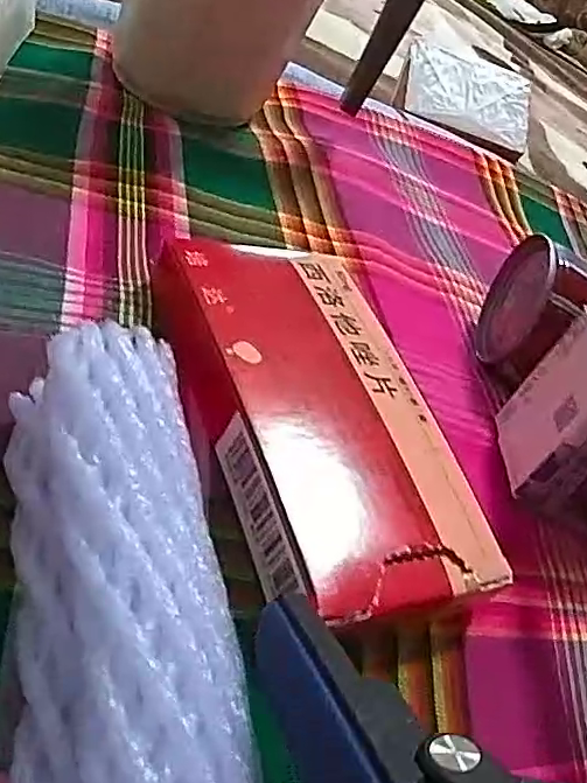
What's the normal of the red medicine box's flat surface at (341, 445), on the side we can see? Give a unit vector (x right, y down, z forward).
(0.42, -0.64, -0.64)
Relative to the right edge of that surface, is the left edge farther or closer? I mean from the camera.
closer
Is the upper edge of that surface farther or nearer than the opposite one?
farther
